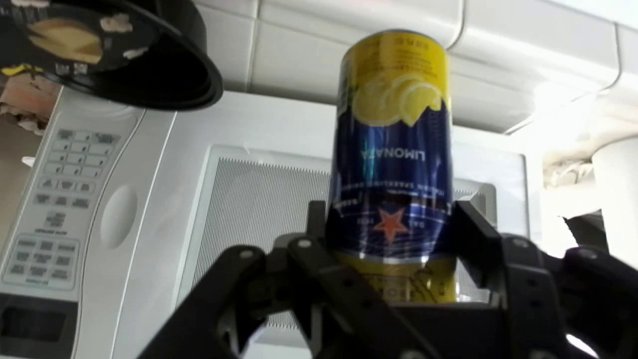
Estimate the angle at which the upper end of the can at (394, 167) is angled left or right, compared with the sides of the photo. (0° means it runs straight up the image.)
2° right

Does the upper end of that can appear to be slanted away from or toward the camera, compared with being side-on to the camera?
away

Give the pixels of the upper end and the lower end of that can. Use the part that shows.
(398, 28) and (389, 302)

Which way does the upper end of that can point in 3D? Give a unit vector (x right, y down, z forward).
x=0.10, y=-0.94, z=0.34

